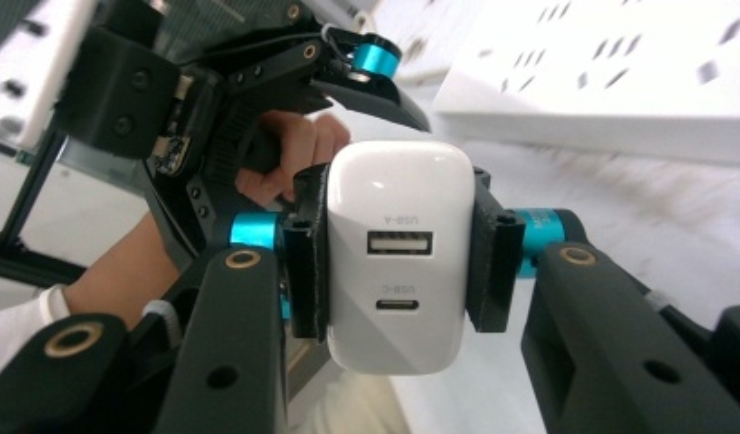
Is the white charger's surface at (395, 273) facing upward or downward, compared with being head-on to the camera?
Down
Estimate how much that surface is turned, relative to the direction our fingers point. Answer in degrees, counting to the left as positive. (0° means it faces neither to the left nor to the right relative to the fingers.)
5
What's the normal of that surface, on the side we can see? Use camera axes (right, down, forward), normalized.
(-0.04, 0.23, -0.97)
